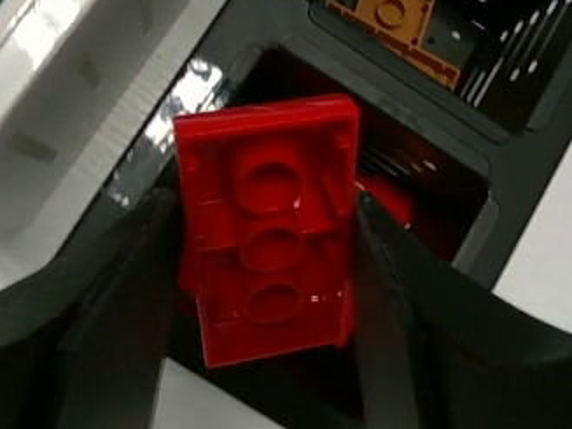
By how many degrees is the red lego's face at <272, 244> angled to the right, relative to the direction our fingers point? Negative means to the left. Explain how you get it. Normal (right, down, forward): x=0.12, y=0.50, z=-0.86
Fingers: x=0.01, y=-0.85, z=0.53
Result: 8
